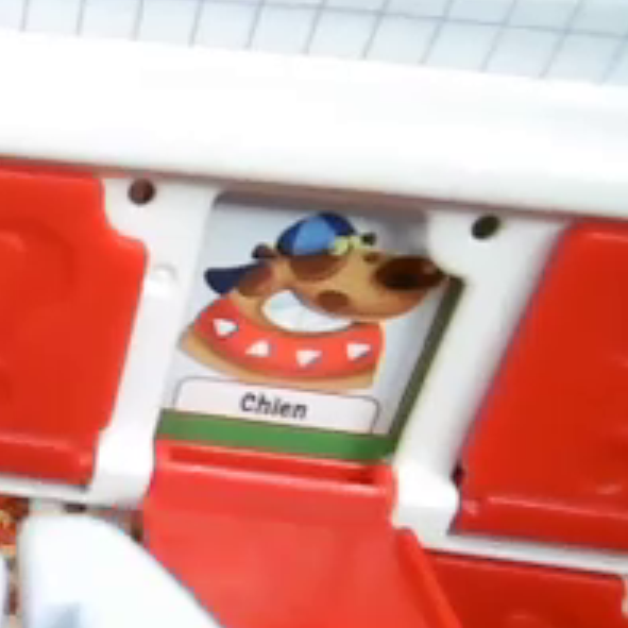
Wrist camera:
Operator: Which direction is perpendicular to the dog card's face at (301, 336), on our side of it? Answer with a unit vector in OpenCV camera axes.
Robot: x=0.15, y=0.49, z=-0.86
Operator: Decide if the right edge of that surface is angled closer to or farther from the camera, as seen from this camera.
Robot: farther
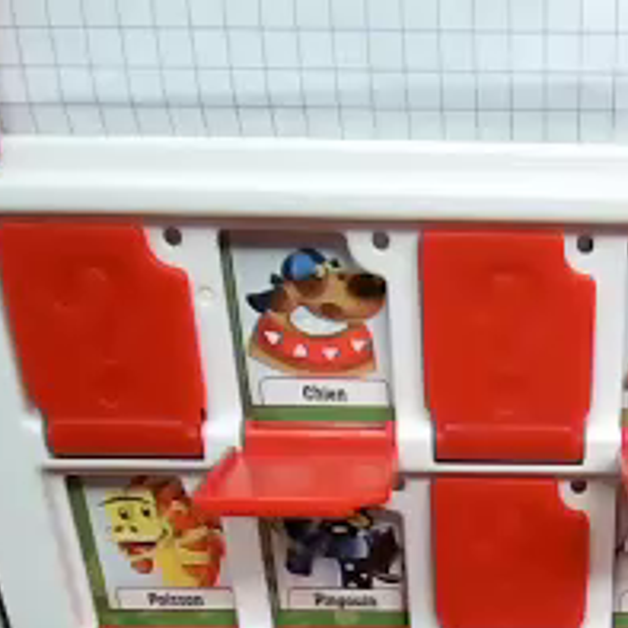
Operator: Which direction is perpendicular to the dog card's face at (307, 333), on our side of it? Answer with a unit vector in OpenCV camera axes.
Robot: x=-0.17, y=0.24, z=-0.96
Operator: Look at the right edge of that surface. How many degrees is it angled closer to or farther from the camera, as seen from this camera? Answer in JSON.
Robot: {"direction": "closer", "degrees": 10}
